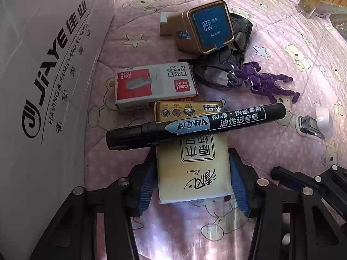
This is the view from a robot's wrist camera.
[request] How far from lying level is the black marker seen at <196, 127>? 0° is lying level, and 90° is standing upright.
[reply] 2°
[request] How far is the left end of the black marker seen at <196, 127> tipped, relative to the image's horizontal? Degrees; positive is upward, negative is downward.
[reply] -10
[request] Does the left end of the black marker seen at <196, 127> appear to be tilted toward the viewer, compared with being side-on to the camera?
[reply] Yes
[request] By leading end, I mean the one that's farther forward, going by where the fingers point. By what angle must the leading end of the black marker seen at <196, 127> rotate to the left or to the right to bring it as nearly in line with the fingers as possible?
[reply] Turn it 75° to the left
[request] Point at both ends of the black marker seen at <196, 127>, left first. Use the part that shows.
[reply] <106, 141> and <285, 109>
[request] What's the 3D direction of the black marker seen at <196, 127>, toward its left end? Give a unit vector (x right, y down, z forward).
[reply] [-0.98, 0.17, -0.10]
